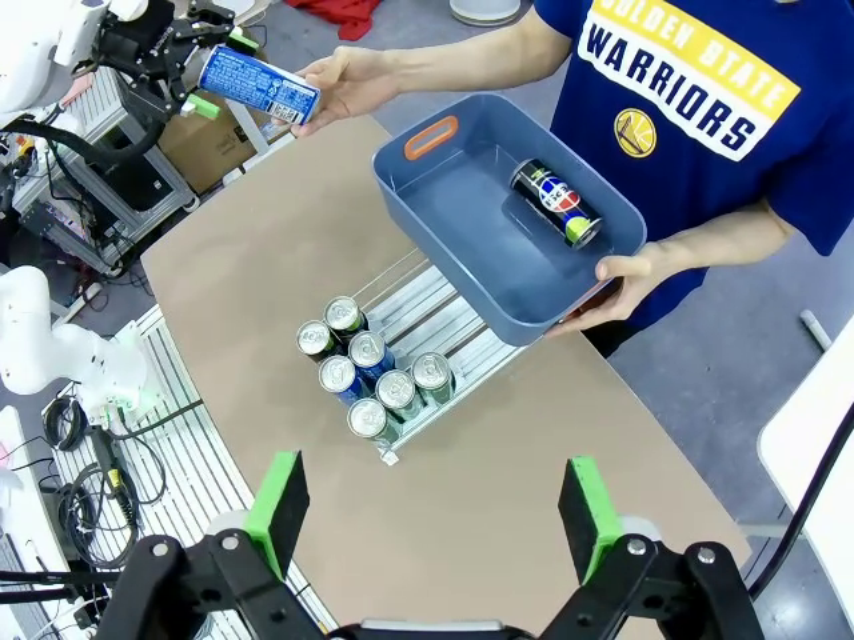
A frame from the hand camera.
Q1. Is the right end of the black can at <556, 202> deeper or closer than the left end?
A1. Closer

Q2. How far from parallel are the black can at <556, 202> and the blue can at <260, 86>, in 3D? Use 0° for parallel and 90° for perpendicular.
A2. 51°

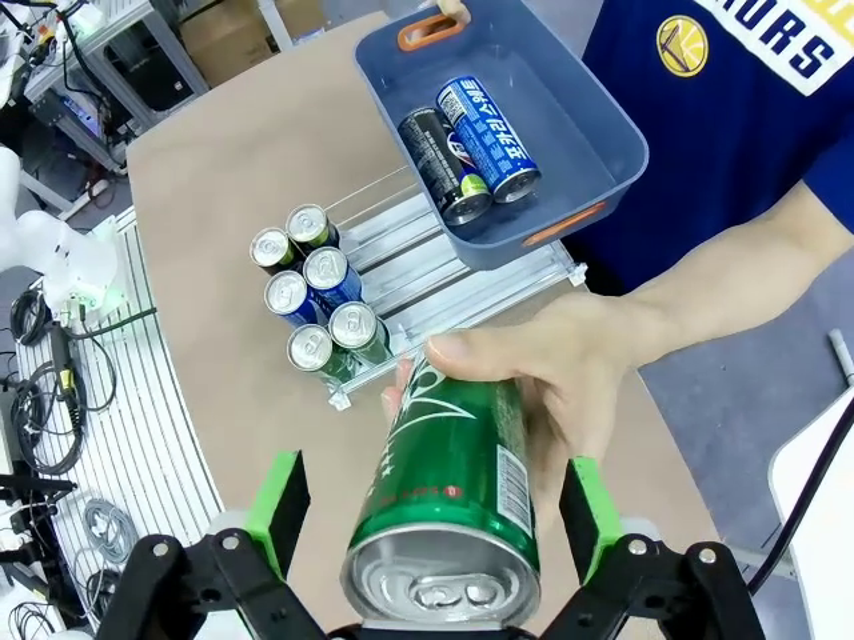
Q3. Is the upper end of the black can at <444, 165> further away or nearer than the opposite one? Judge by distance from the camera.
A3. Further away

